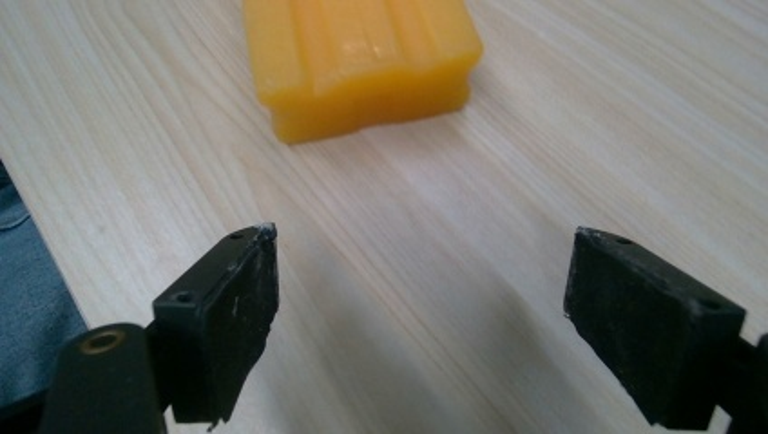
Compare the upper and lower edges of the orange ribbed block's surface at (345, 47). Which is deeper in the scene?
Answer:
Upper.
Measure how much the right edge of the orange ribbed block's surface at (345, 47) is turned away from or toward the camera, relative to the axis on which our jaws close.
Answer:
0°.
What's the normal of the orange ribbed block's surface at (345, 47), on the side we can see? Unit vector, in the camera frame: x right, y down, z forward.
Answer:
(0.01, -0.31, -0.95)
